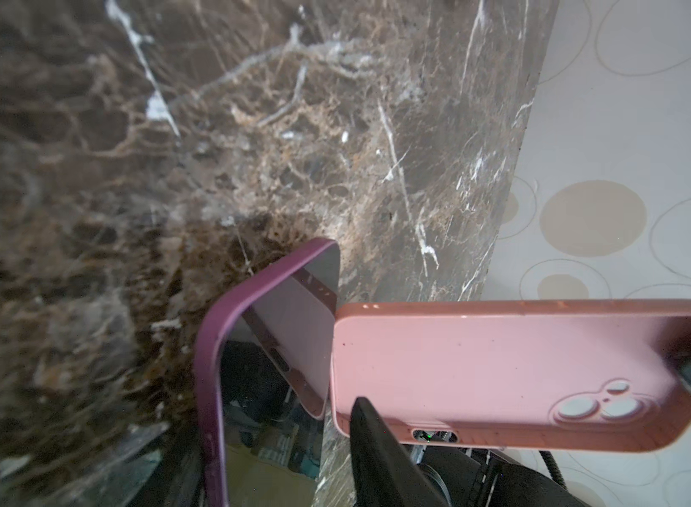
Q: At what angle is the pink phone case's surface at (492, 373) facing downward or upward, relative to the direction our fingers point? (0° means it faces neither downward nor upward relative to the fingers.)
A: down by 2°
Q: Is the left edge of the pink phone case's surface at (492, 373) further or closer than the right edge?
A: closer
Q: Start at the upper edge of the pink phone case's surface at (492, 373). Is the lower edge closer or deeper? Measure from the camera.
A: deeper
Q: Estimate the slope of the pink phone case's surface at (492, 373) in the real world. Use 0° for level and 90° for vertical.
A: 51°
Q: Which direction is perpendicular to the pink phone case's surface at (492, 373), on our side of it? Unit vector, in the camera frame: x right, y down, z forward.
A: [0.07, 0.47, -0.88]
